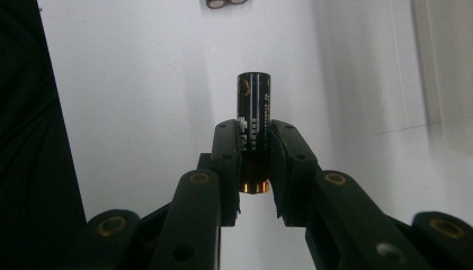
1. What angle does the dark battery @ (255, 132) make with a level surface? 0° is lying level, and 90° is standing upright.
1°
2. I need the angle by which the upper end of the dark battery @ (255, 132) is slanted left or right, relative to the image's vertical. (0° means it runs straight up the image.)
left by 1°
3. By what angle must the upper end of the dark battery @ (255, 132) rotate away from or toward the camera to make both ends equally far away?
turn it away from the camera by 4°
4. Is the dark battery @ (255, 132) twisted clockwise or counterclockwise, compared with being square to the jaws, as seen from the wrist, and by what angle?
counterclockwise by 2°
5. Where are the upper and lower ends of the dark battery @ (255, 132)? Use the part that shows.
(254, 72) and (256, 192)
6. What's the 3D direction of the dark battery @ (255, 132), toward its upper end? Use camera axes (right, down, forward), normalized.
(-0.02, -1.00, -0.08)
